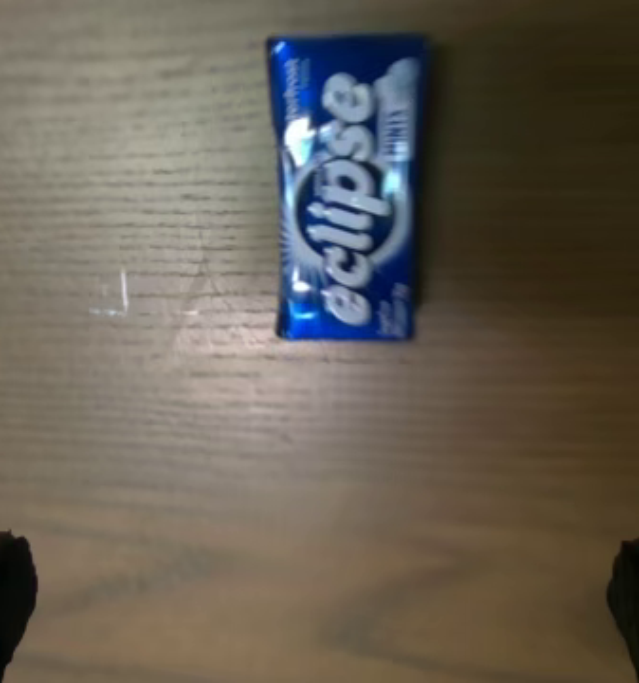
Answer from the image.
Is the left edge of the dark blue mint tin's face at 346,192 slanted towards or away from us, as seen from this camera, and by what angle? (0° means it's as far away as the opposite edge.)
away from us by 1 degree
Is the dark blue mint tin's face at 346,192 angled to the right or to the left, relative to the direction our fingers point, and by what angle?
to the left by 1 degree
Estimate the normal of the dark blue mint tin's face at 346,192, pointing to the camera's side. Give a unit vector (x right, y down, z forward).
x=-0.05, y=0.34, z=-0.94
